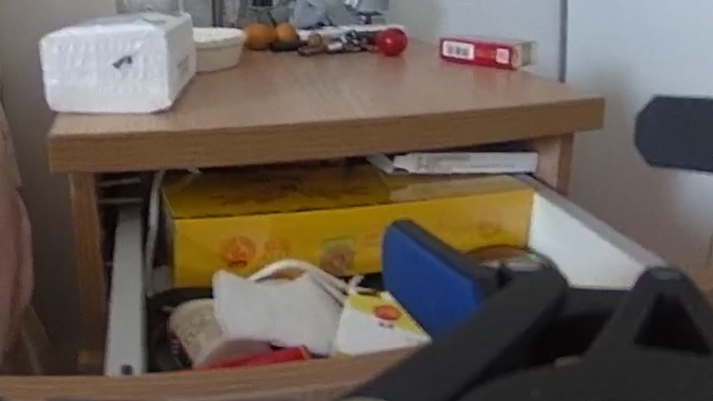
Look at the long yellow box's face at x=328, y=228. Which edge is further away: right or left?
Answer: the right edge
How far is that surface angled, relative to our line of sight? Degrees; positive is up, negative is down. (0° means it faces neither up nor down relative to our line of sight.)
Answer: -18
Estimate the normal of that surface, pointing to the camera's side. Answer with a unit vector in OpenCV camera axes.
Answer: [0.41, 0.25, -0.88]
